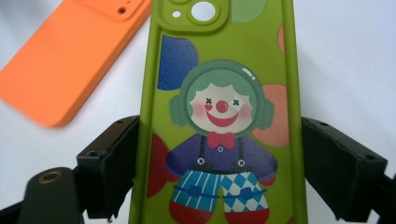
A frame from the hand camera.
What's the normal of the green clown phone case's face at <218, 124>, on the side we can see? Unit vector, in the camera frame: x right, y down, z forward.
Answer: x=-0.01, y=-0.22, z=-0.98
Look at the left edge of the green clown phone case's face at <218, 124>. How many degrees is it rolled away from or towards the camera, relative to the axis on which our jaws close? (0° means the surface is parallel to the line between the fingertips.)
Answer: 1 degree away from the camera
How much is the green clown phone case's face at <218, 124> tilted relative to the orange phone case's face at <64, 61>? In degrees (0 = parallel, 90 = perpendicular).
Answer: 4 degrees
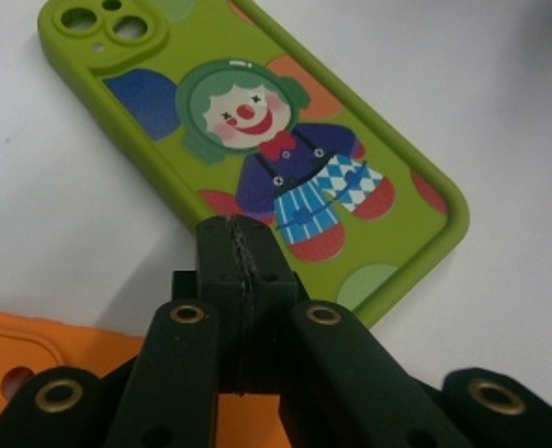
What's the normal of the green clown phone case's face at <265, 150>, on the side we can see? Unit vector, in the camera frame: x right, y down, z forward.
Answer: x=0.26, y=-0.42, z=-0.87
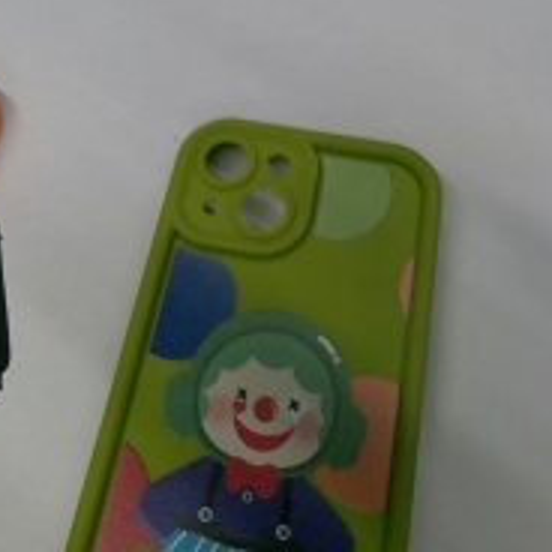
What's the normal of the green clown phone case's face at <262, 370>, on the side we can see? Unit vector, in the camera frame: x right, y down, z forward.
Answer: x=-0.02, y=-0.29, z=-0.96
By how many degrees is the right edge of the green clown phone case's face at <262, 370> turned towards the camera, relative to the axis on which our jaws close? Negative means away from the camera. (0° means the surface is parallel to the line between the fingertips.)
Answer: 3
